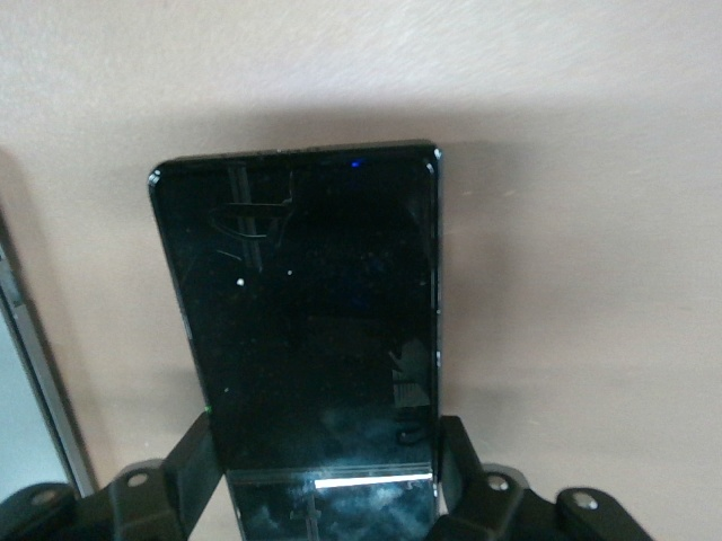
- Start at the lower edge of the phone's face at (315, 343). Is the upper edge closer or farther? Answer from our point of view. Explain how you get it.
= Normal (right, down, forward): [-0.05, 0.36, -0.93]
Result: closer
